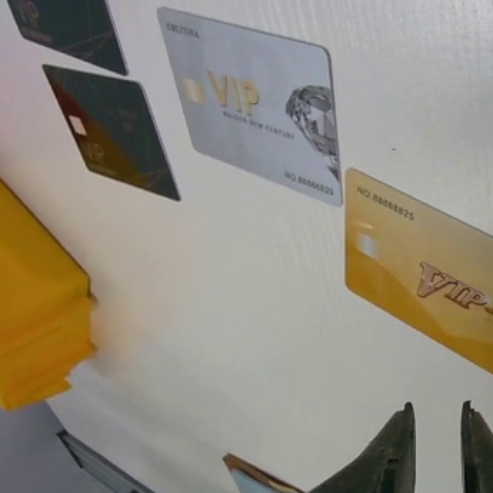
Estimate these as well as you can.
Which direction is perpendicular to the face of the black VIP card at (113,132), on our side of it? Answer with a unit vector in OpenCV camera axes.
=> (-0.76, 0.43, -0.49)
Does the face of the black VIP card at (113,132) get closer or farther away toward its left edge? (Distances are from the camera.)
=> farther away
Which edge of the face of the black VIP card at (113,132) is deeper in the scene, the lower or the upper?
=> lower
